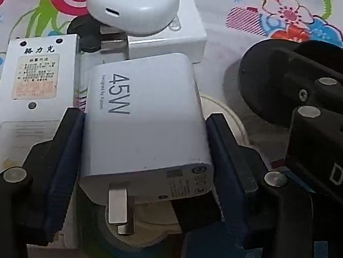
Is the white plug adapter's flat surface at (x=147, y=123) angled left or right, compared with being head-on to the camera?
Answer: left
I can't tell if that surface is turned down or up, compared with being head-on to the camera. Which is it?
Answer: up
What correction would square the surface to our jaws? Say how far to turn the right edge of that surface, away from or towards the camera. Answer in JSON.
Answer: {"turn": "away", "degrees": 9}
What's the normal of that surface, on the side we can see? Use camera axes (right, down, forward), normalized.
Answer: x=-0.08, y=-0.55, z=-0.83
